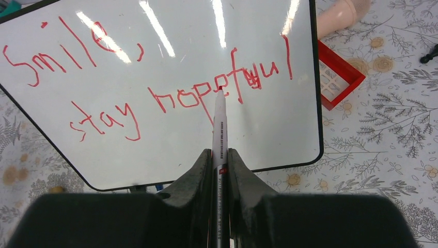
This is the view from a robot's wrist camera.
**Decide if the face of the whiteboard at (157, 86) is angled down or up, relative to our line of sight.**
down

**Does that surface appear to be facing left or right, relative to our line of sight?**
left

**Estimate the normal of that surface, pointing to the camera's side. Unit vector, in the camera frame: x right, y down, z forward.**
x=-0.11, y=0.56, z=-0.82

